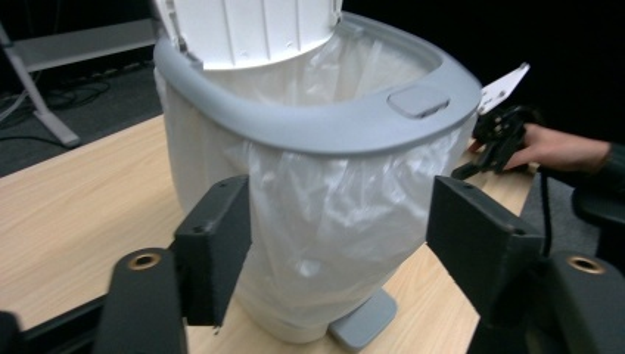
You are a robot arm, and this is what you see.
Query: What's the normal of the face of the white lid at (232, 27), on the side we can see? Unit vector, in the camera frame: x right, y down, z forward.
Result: (0.63, 0.43, -0.65)
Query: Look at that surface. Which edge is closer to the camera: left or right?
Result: left
